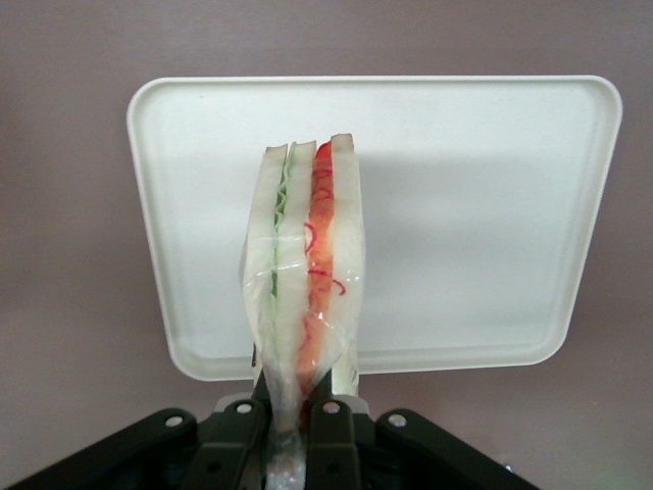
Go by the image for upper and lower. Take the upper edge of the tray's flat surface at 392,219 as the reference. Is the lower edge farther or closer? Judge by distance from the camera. farther
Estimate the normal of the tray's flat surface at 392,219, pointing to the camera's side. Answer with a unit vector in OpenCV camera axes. (0.06, 0.36, -0.93)
